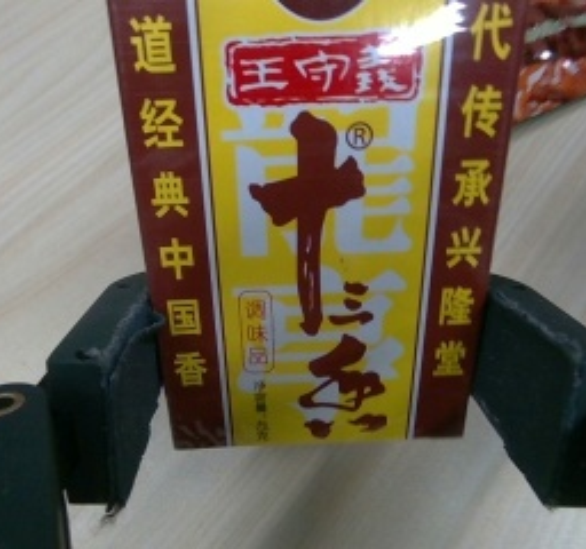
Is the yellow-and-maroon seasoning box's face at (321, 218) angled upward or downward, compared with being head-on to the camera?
Down.
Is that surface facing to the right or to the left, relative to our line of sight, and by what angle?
6° right.
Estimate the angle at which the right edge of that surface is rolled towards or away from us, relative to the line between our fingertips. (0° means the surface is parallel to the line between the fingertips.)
0°.
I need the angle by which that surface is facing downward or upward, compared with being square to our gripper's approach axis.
4° down.
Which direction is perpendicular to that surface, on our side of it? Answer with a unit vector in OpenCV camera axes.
(0.04, 0.36, -0.93)
